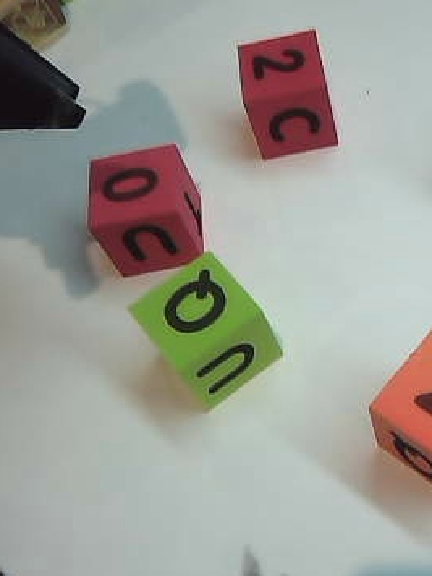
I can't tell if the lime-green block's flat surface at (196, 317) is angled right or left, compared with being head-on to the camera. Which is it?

Left

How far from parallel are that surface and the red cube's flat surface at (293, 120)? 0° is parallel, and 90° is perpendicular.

90°

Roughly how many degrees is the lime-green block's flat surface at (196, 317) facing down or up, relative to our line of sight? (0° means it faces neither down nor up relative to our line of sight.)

31° up

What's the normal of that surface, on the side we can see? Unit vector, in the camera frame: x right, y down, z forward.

(-0.27, -0.53, -0.81)

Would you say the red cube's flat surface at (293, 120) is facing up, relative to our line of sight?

No

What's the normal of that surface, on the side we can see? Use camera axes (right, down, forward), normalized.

(0.06, 0.82, -0.57)

